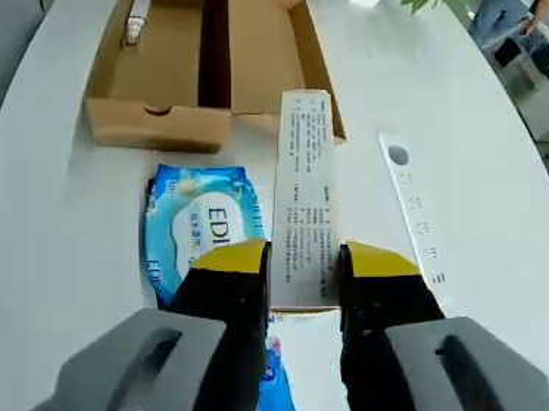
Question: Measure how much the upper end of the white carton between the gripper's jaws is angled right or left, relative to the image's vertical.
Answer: Right by 1°.

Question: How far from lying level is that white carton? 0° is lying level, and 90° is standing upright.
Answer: 4°.

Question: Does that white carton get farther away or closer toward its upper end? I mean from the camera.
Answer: Farther away.

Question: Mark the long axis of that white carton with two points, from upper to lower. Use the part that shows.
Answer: (307, 90) and (305, 311)

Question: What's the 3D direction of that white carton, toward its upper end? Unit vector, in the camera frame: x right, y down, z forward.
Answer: x=0.07, y=-0.90, z=0.44

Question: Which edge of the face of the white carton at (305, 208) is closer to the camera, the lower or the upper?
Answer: Lower.

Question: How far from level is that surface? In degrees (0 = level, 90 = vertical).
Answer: 20°.

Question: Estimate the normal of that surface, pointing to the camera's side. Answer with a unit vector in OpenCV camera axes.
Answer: x=-0.02, y=-0.44, z=-0.90

